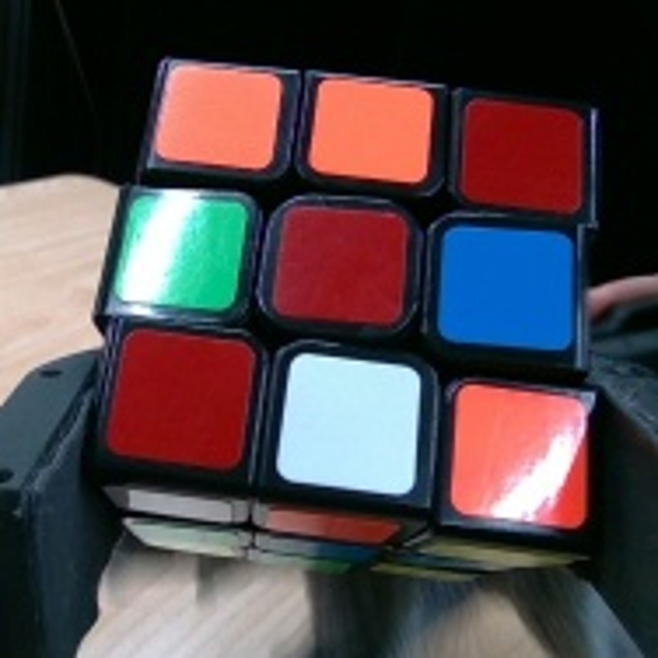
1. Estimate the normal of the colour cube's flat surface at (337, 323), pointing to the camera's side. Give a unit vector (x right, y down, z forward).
(0.05, -0.35, -0.94)
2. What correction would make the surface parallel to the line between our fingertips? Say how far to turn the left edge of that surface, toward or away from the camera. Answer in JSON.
{"turn": "toward", "degrees": 2}
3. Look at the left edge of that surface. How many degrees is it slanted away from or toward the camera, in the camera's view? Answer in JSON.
{"direction": "toward", "degrees": 4}
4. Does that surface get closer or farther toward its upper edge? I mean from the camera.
Farther
